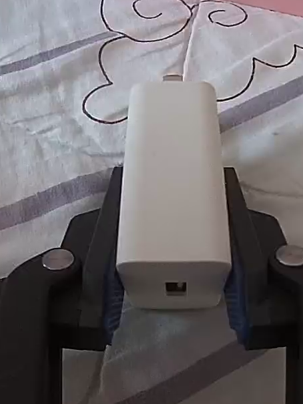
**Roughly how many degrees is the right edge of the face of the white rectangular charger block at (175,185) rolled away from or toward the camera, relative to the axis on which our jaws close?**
3° toward

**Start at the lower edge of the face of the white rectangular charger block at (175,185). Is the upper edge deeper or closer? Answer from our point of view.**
deeper

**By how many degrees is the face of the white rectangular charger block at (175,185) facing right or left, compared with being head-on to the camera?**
2° left

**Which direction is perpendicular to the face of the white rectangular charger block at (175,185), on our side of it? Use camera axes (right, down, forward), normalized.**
(-0.08, -0.47, -0.88)

